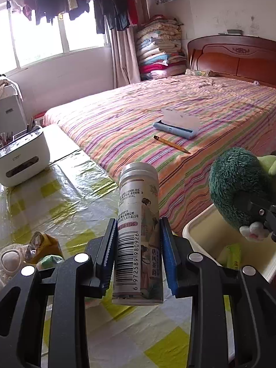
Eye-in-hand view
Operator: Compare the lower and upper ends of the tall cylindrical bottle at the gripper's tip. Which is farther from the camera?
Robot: upper
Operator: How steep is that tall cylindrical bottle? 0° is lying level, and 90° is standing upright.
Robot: 12°
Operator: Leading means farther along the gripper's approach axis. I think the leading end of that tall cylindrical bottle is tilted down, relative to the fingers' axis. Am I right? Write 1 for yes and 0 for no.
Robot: 0
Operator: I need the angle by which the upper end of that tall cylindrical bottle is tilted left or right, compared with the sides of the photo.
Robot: 0°
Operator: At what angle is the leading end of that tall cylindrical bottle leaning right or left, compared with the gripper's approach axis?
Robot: 1° right
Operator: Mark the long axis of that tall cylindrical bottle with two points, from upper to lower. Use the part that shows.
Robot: [138, 162] and [137, 305]
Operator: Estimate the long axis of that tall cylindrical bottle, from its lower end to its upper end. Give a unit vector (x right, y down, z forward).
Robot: [0.01, -0.79, 0.61]
